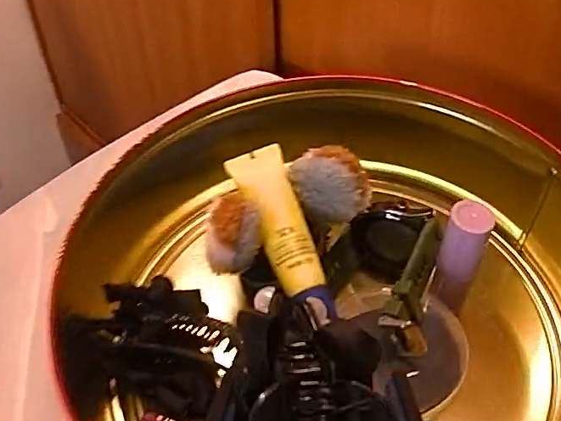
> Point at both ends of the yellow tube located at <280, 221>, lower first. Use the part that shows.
<308, 292> and <253, 150>
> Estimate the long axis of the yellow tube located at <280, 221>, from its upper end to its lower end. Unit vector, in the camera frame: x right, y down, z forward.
x=0.33, y=0.85, z=-0.40
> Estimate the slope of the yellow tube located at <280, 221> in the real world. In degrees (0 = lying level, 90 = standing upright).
17 degrees
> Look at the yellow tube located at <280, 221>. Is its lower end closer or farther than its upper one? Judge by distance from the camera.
closer
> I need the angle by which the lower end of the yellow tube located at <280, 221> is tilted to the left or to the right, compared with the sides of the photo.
to the right by 21 degrees
